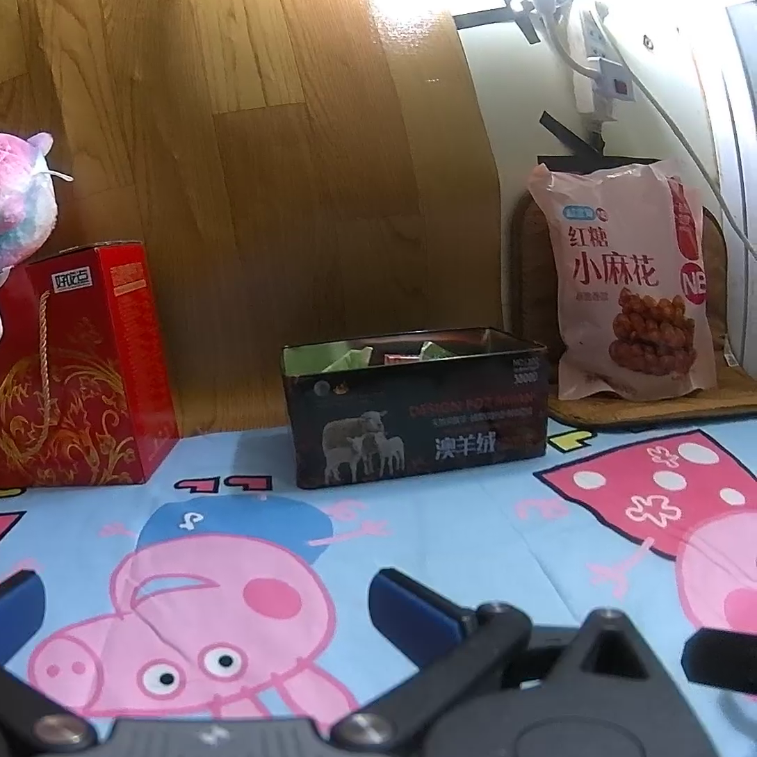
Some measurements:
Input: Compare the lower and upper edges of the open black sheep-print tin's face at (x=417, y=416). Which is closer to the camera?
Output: Upper.
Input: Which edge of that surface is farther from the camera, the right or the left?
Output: Right.
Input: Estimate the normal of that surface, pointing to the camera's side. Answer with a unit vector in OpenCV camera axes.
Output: x=0.22, y=0.22, z=-0.95
